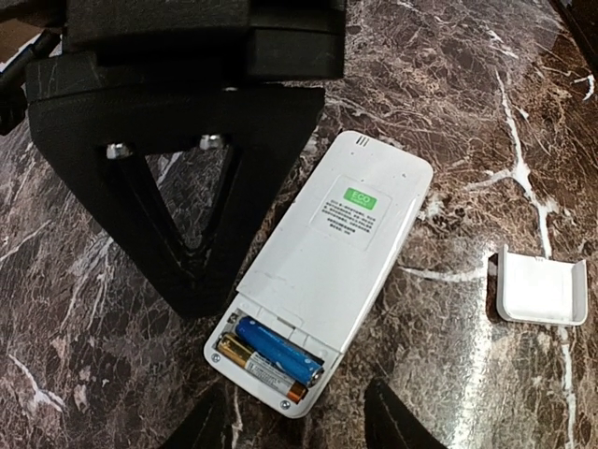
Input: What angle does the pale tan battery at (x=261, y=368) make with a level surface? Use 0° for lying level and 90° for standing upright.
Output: 5°
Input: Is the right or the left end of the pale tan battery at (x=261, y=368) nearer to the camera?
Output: right
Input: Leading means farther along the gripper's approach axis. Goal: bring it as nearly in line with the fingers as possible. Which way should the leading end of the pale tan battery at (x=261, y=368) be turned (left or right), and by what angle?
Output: turn it 56° right
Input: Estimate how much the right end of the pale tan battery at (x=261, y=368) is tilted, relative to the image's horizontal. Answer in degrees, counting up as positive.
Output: -35
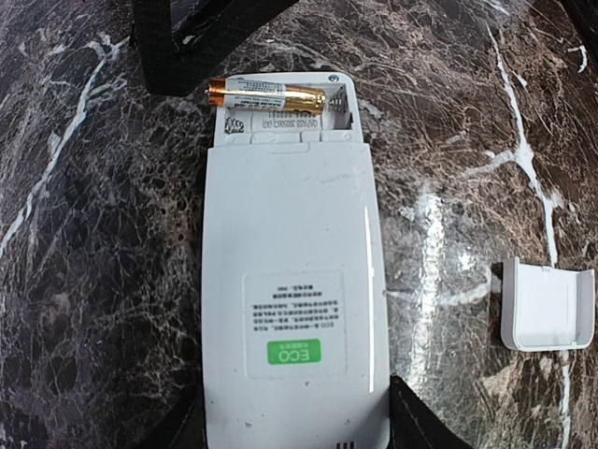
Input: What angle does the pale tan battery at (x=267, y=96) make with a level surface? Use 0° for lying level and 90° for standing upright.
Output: 9°
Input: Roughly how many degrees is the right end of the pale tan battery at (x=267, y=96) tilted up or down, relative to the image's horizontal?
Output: 5° down
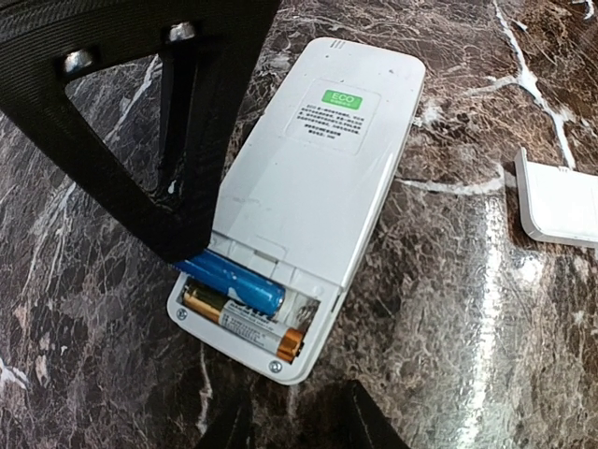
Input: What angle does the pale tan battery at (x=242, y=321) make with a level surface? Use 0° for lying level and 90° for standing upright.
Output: 1°
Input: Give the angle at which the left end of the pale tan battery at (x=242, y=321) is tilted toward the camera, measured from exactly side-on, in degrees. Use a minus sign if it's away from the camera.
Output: -20
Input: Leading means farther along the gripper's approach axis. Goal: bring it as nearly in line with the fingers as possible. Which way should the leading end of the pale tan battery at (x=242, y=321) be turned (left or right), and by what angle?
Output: turn it 64° right
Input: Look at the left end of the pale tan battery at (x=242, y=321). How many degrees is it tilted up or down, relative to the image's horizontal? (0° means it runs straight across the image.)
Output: 28° up
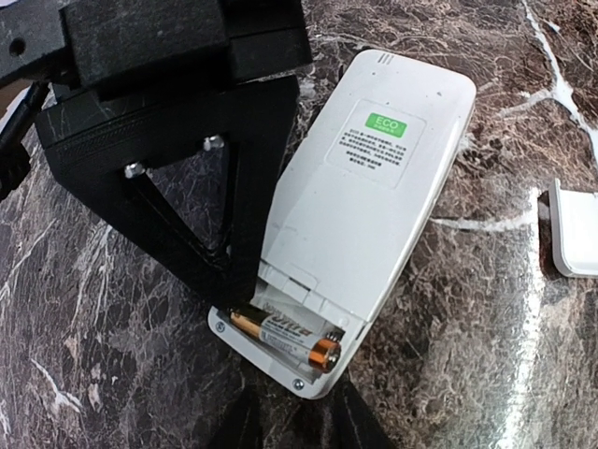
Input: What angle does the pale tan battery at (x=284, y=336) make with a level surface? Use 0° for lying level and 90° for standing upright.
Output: 8°
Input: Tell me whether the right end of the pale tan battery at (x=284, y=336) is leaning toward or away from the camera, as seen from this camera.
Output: toward
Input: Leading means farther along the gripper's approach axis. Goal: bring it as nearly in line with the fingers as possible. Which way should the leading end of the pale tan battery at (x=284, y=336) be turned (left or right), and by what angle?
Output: turn it 55° right
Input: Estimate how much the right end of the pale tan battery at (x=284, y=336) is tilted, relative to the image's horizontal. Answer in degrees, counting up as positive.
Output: -26
